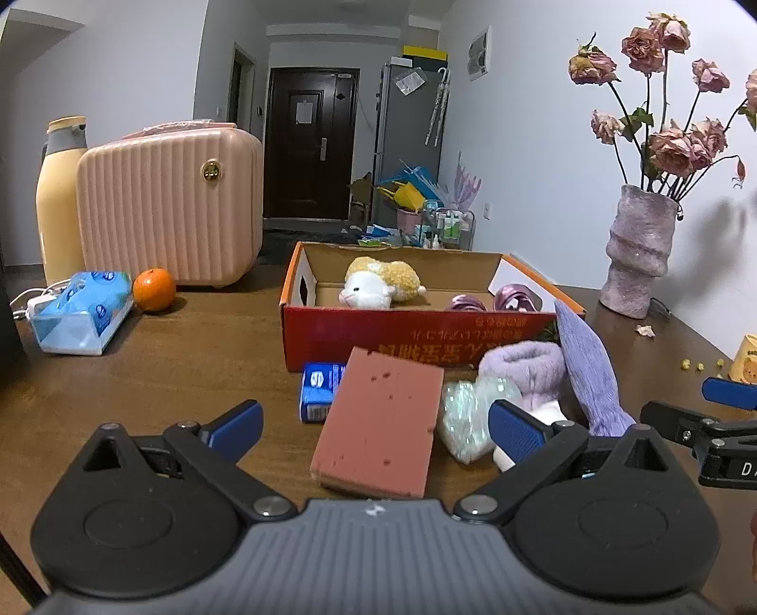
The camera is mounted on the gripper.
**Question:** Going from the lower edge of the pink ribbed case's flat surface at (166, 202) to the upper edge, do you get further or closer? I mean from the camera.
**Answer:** closer

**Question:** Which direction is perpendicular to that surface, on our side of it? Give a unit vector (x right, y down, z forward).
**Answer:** x=0.12, y=0.42, z=-0.90

